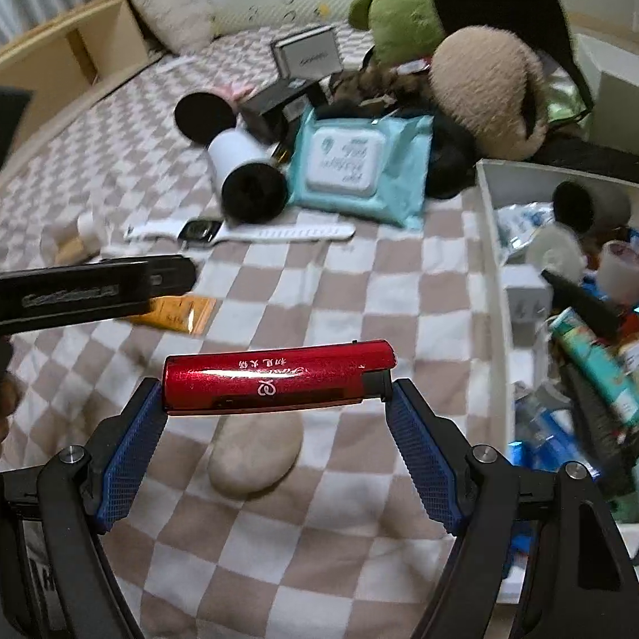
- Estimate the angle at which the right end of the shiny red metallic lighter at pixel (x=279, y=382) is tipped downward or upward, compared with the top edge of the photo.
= 6 degrees up
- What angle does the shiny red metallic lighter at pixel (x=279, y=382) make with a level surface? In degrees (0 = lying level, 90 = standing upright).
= 11 degrees
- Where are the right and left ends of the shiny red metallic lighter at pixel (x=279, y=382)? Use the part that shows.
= (x=396, y=366) and (x=161, y=390)
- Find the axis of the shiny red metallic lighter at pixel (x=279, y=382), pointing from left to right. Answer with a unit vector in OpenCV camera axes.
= [0.98, -0.10, 0.14]
